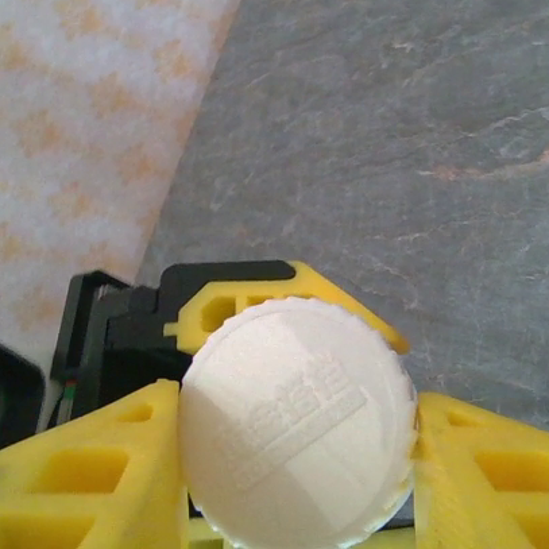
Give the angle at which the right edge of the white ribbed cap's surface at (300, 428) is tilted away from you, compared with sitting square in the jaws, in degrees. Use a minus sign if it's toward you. -6
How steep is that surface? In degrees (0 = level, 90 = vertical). 38 degrees.
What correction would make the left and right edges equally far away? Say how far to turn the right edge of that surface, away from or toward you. Turn it 6 degrees away from me.
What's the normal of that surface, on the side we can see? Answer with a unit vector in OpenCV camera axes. [-0.16, -0.16, -0.98]
